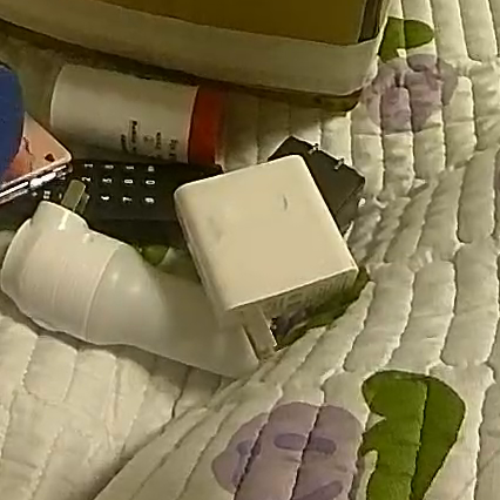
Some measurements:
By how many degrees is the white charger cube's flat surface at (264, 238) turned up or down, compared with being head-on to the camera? 22° up.
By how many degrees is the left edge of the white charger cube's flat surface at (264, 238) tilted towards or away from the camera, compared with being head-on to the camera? 1° towards.
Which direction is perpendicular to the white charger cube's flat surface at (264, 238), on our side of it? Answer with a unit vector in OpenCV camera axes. [-0.01, -0.37, -0.93]
